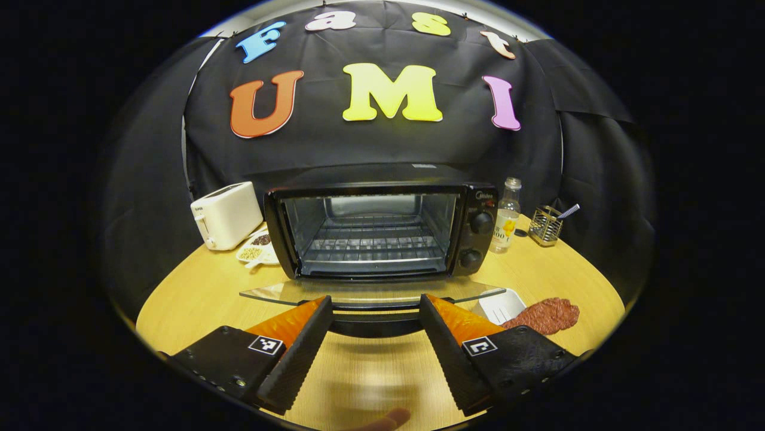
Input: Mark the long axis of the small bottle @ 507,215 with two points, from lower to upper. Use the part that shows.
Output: 497,253 and 513,177
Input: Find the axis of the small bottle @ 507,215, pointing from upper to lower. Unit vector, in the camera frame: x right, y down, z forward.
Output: [-0.05, 0.97, 0.25]
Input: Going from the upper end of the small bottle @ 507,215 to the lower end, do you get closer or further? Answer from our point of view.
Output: Further
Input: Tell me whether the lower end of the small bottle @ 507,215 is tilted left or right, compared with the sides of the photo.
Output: Left
